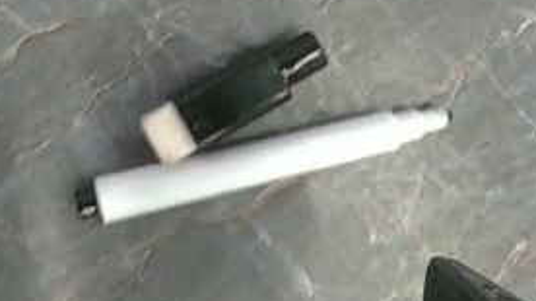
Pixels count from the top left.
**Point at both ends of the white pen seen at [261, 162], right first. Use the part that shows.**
[449, 114] and [77, 209]

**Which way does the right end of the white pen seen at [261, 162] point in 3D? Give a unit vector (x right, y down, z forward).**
[0.96, -0.24, 0.16]

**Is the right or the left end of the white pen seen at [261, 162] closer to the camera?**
The left end.

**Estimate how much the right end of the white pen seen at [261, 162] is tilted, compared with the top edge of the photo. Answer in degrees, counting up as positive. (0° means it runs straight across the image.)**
14

